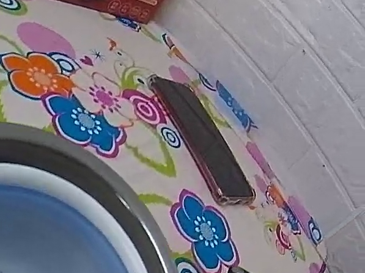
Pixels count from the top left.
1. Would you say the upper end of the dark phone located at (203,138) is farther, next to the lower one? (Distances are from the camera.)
yes
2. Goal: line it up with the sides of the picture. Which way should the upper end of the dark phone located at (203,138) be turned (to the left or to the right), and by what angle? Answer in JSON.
{"turn": "right", "degrees": 31}
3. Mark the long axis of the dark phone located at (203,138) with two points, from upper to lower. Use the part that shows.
(159,71) and (242,209)
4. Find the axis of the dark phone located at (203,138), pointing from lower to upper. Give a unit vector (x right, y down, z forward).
(-0.49, -0.76, 0.42)
